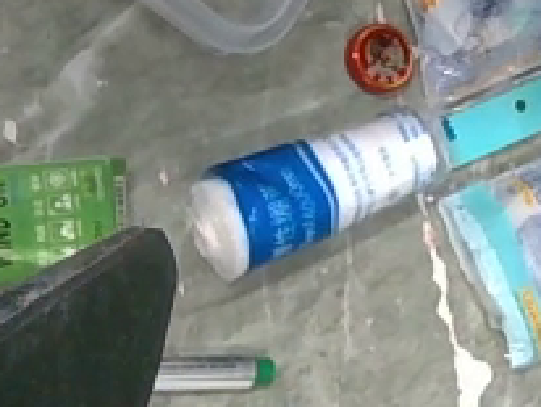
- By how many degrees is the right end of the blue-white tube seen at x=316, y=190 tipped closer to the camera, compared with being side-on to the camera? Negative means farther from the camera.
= -25
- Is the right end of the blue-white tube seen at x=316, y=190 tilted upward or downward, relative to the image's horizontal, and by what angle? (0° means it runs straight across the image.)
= 20° up
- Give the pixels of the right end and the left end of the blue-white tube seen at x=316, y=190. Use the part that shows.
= x=435, y=146 and x=192, y=235
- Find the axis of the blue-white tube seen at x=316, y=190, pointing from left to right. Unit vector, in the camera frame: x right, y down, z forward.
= x=0.87, y=-0.32, z=0.37
